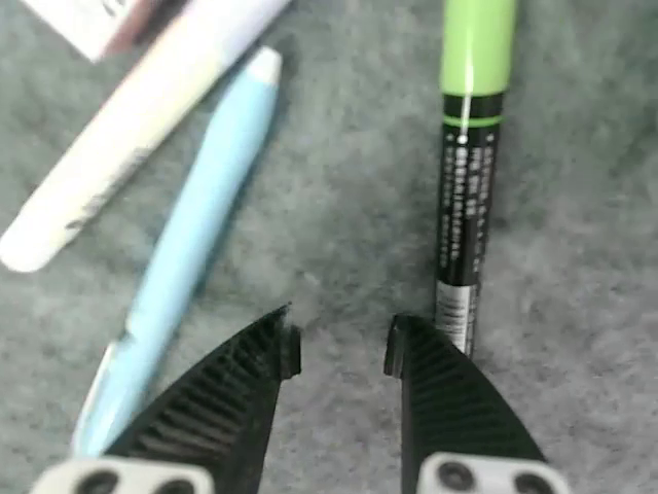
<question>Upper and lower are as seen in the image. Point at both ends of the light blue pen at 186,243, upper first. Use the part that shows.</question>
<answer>271,49 and 90,459</answer>
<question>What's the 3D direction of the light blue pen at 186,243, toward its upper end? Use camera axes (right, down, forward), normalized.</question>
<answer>x=0.47, y=-0.79, z=-0.40</answer>
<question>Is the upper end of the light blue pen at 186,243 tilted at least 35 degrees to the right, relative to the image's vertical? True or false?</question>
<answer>False.</answer>
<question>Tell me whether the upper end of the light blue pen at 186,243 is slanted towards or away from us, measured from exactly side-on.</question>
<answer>Towards.</answer>
